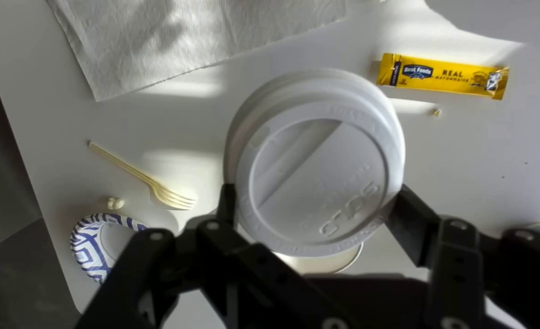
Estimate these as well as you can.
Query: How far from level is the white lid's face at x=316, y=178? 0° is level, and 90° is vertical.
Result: 12°
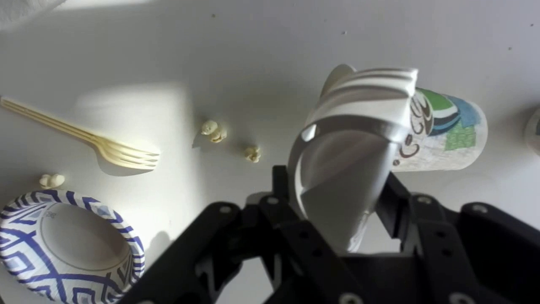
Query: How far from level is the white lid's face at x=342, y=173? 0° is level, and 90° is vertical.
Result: 23°
